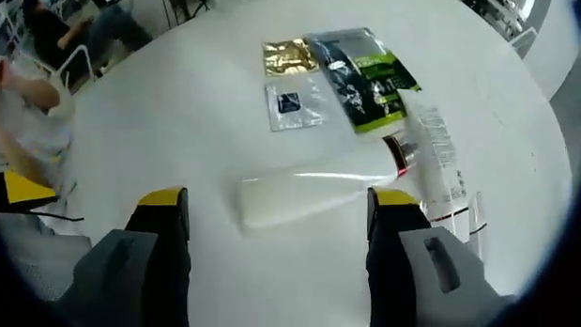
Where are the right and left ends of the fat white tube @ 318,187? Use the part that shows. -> 392,155 and 240,209
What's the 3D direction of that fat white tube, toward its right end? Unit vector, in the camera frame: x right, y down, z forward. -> x=0.95, y=-0.29, z=0.13
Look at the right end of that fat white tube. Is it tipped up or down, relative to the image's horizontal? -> Up
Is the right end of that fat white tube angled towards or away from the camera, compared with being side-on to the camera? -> Away from the camera
